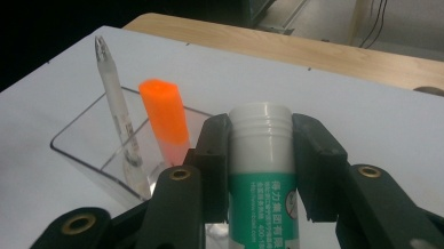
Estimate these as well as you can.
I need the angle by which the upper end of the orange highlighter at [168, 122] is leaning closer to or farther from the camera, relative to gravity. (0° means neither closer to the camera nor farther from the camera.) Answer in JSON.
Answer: {"direction": "farther", "degrees": 6}
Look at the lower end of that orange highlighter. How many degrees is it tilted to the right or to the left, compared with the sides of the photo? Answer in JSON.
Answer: {"direction": "right", "degrees": 12}
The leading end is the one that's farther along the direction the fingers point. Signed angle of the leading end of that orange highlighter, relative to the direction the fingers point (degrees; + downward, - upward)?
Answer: 67
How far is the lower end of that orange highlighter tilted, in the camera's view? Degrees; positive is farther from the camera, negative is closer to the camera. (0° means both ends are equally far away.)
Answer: 37
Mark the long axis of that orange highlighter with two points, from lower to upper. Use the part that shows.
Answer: [177, 165] and [158, 78]
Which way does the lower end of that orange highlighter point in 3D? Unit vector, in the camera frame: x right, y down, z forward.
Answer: x=0.03, y=0.79, z=0.61
